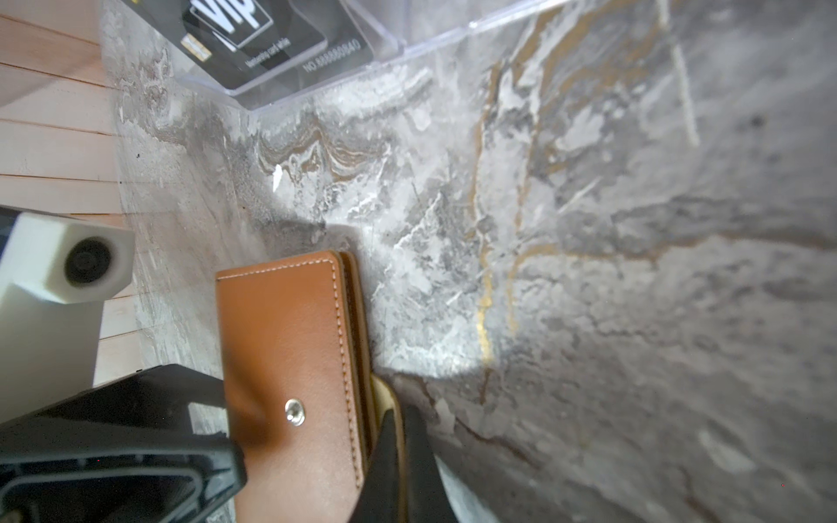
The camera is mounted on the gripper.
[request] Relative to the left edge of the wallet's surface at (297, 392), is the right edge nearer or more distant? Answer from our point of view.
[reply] Nearer.
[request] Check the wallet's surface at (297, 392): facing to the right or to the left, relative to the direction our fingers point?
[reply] Left.
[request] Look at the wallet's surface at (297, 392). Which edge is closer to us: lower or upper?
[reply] Upper.
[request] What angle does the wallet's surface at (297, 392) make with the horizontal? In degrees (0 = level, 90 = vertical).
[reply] 13°.
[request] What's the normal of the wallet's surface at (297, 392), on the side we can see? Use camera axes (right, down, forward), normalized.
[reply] [-0.40, 0.09, -0.91]
